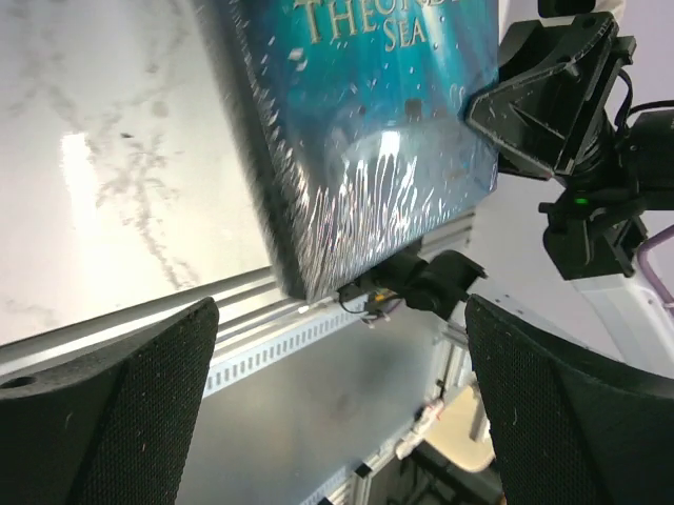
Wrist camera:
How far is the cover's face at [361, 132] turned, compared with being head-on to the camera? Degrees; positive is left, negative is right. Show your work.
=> Normal (right, down, forward): [0.62, 0.18, -0.76]
Result: -42
